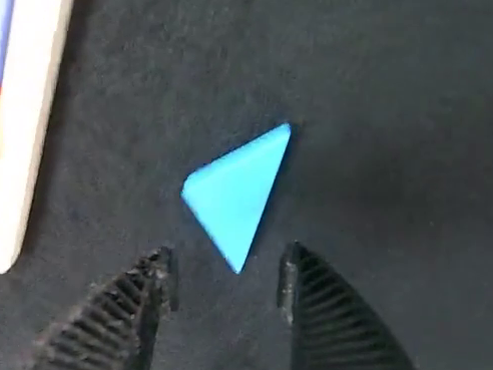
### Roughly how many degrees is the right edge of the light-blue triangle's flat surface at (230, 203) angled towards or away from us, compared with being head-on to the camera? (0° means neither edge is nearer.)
0 degrees

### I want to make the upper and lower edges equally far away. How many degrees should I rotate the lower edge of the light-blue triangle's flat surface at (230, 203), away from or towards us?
turn it 28 degrees towards us

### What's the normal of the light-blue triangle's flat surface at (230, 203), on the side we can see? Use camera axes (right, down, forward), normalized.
[0.04, 0.44, -0.90]

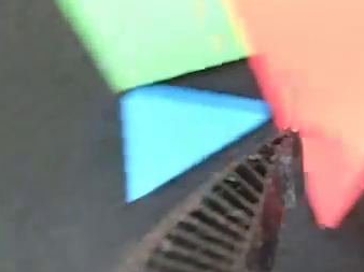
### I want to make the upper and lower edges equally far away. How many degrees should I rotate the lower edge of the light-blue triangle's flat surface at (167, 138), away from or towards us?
turn it 33 degrees towards us

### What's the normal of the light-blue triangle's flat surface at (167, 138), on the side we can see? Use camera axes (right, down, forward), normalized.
[-0.21, 0.52, -0.83]

